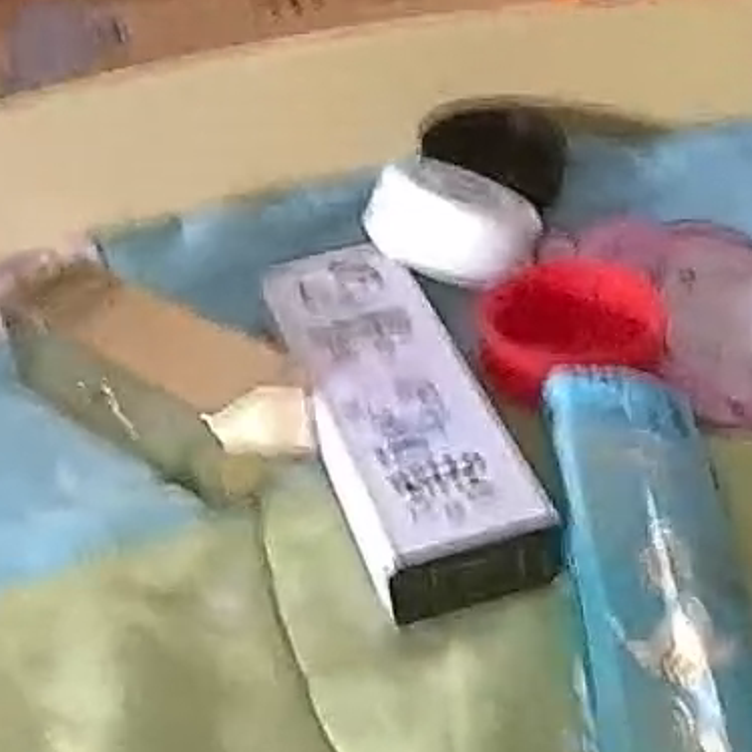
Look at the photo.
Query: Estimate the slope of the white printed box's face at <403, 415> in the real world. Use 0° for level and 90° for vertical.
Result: 2°.
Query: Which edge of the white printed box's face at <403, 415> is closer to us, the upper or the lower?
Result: The lower edge.
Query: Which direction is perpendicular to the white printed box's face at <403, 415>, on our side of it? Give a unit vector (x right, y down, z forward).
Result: (-0.09, -0.80, -0.60)
